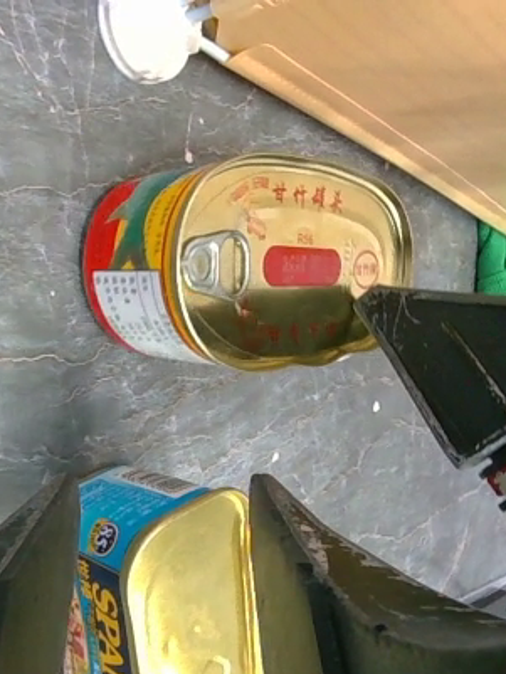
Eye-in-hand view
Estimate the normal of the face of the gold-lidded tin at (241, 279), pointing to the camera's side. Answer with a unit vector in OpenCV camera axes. x=0.81, y=0.06, z=-0.58
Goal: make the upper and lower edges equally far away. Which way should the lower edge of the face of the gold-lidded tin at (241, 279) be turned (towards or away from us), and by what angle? Turn it 1 deg towards us
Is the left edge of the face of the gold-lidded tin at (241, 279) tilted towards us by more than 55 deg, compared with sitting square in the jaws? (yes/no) No
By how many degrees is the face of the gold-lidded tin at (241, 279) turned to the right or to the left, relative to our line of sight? 53 deg right
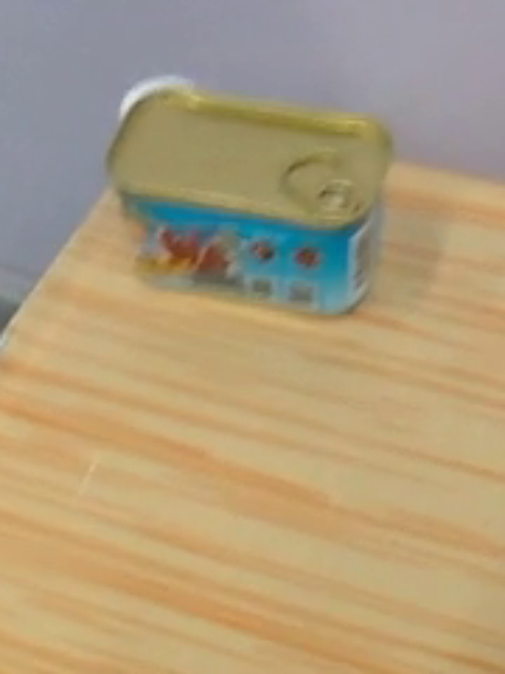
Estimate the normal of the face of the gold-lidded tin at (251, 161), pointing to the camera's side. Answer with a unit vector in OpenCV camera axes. x=-0.06, y=-0.69, z=-0.72
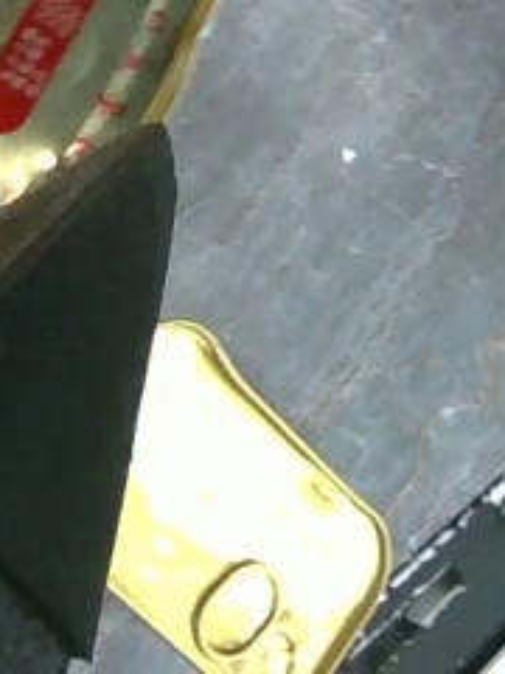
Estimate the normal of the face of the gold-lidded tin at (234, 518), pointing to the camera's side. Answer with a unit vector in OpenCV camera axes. x=0.46, y=0.12, z=-0.88
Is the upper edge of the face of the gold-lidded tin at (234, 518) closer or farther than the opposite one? Closer
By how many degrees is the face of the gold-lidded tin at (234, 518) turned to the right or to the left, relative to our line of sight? 28 deg right
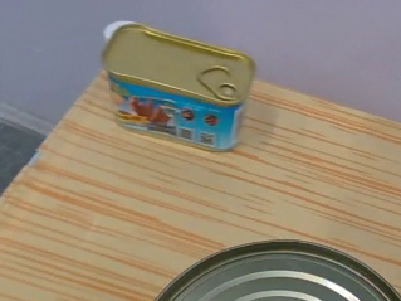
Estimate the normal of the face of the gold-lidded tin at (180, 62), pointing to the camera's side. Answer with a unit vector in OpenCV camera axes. x=0.05, y=-0.71, z=-0.70
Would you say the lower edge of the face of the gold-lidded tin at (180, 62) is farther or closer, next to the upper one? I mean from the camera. Closer
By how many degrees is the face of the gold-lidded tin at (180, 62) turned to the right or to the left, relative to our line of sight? 3 deg right
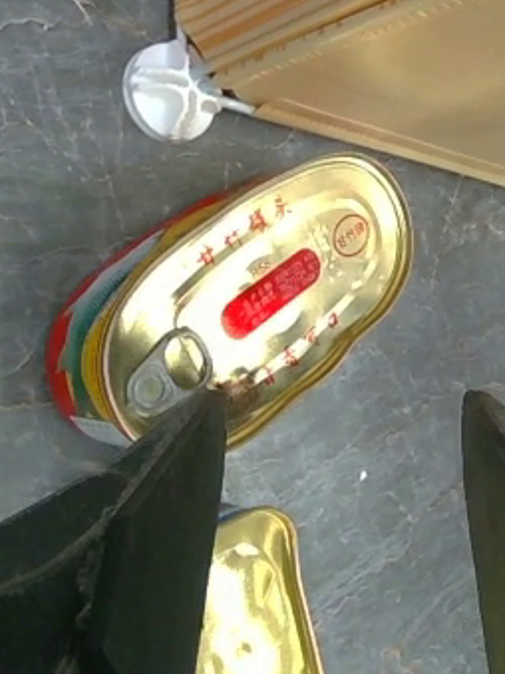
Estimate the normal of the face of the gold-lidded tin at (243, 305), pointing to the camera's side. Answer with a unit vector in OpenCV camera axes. x=0.62, y=0.00, z=-0.78
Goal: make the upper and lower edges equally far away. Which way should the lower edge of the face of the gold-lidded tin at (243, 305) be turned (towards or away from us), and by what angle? Turn it 2 deg away from us
